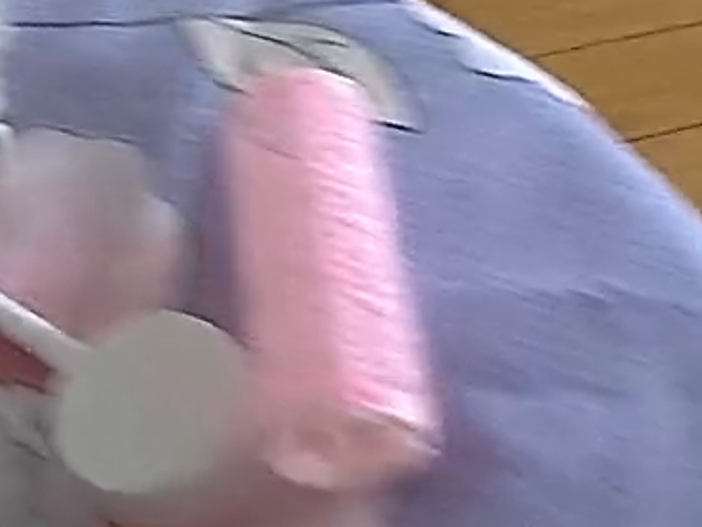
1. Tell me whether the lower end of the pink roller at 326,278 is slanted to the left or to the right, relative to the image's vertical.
Right
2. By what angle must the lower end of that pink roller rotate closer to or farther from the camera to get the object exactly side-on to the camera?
Turn it 30 degrees farther from the camera
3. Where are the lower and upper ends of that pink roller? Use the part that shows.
360,489 and 295,66
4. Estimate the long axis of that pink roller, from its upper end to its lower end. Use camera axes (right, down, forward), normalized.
(0.14, 0.86, -0.50)
